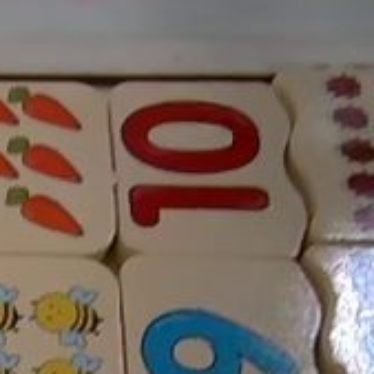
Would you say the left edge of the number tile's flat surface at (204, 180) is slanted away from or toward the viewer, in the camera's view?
toward
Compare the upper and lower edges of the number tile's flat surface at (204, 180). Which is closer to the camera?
lower
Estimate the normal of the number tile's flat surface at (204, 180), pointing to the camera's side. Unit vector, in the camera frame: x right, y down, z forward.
(0.30, -0.67, -0.68)
